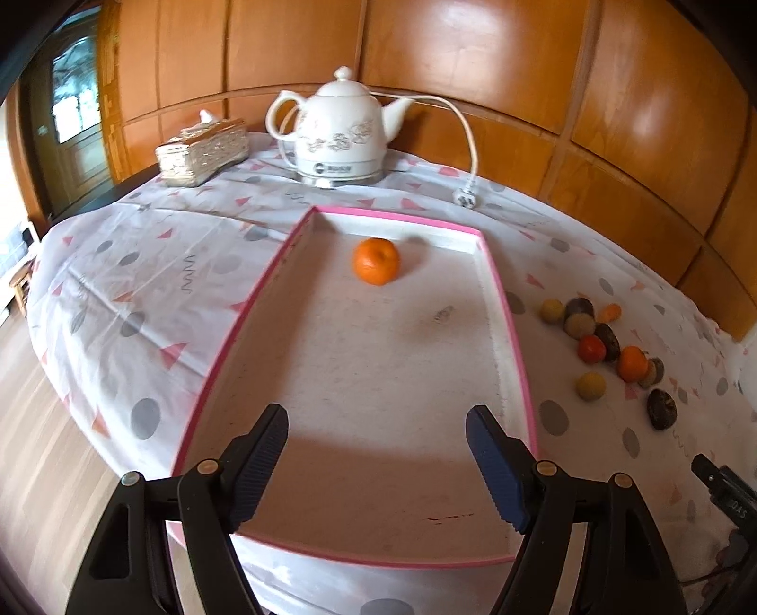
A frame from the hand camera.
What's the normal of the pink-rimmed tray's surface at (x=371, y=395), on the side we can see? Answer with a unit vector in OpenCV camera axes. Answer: x=0.11, y=-0.71, z=-0.70
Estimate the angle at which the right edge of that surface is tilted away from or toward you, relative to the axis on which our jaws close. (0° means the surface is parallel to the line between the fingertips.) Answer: 5 deg away.
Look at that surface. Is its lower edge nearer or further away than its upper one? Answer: Nearer.
